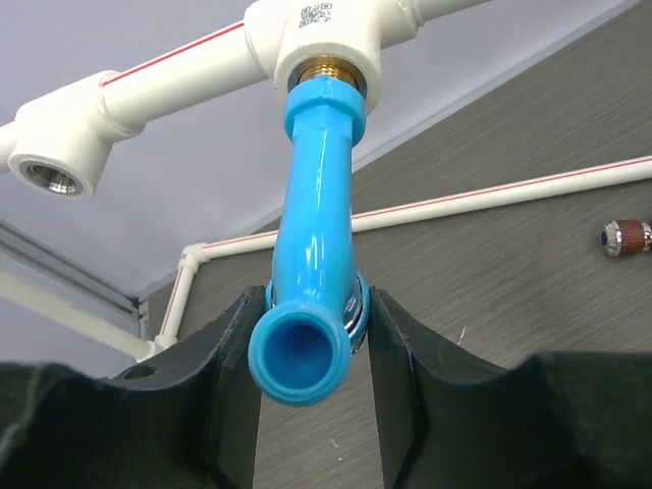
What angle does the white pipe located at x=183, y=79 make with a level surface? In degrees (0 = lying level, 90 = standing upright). 1 deg
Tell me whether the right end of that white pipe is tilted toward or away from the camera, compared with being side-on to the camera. toward
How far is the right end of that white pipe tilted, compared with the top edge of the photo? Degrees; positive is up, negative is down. 23
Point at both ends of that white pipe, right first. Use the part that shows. x=256, y=49 and x=108, y=110
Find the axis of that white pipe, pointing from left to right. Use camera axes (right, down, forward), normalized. x=0.91, y=-0.15, z=-0.39
